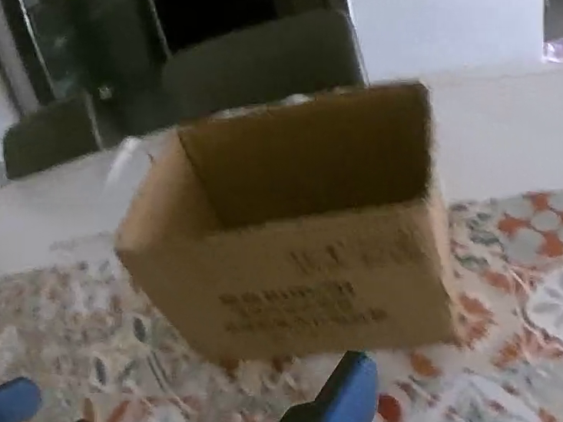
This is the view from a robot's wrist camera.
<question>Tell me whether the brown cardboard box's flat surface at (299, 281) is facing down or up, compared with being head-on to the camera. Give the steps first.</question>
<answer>Normal (right, down, forward): [-0.18, 0.70, -0.69]
Result: Down</answer>
